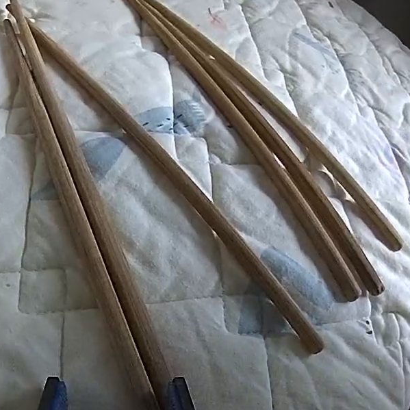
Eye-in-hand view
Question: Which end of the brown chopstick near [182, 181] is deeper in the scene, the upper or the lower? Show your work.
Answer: Ends: lower [319, 351]; upper [28, 27]
Axis, upper to lower (right, down, forward): (0.64, 0.74, -0.22)
Result: Upper.

